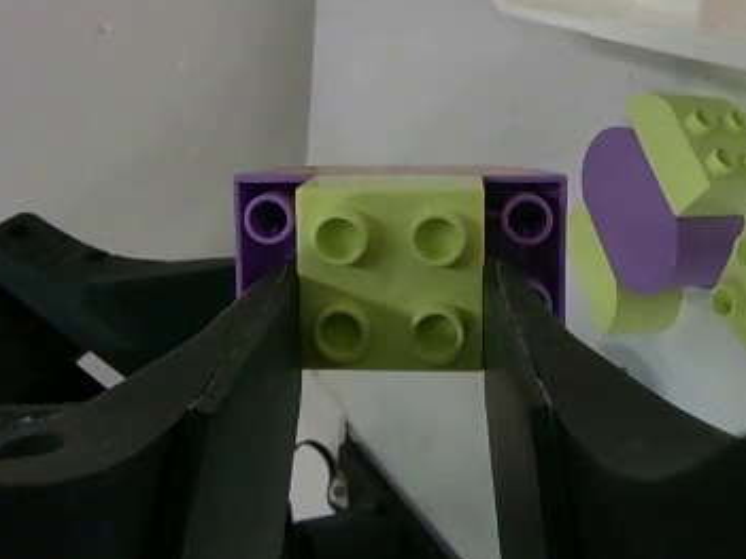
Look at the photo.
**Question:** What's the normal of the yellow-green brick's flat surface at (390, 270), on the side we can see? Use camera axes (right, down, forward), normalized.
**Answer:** x=-0.06, y=0.27, z=-0.96

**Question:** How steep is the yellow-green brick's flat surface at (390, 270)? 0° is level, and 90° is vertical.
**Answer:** 65 degrees

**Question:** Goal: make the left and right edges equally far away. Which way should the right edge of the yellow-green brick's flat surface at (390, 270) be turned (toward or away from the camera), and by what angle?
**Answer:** turn it 3 degrees away from the camera

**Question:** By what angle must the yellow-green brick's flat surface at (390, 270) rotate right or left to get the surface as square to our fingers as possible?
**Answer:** 0 degrees

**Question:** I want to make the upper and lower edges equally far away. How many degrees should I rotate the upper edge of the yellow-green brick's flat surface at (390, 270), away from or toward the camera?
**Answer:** turn it 15 degrees away from the camera

